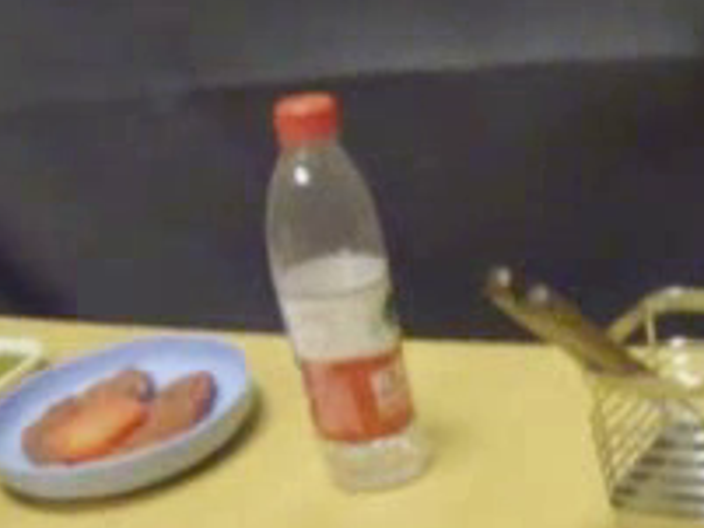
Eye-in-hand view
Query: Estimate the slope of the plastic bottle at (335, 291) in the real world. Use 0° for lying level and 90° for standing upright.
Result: 85 degrees
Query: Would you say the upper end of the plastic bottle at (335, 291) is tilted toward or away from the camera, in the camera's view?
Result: toward the camera
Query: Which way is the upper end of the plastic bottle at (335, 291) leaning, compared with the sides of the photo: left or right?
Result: left
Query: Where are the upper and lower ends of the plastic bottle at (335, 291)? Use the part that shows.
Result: (303, 93) and (387, 487)
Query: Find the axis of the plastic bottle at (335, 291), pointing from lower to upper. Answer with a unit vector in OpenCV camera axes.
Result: (-0.18, -0.96, -0.20)
